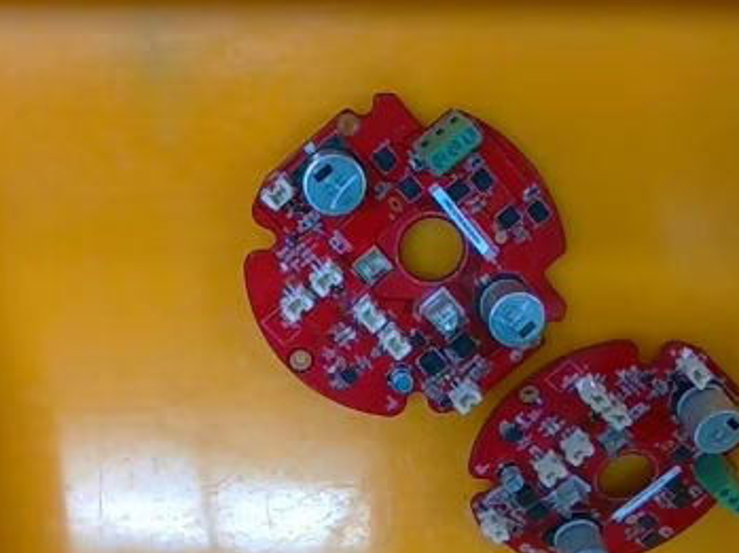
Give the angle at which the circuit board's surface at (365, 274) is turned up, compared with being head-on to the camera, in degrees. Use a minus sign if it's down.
-19
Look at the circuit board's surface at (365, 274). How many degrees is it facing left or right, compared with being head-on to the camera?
6° left
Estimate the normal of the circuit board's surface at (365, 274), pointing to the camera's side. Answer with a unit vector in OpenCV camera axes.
[-0.10, 0.33, -0.94]
